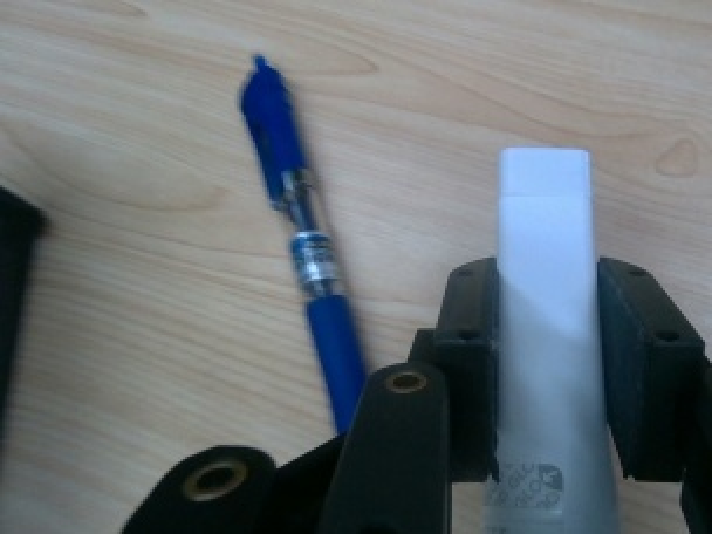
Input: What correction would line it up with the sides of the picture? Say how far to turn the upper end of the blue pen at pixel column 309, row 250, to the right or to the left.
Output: turn it right by 17 degrees
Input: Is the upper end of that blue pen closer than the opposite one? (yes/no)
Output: no
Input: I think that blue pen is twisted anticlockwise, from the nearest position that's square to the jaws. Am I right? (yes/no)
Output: yes
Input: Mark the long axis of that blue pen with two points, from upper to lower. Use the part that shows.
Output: column 251, row 57 and column 362, row 425
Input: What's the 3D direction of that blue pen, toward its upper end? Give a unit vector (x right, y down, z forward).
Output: (-0.27, -0.84, 0.47)
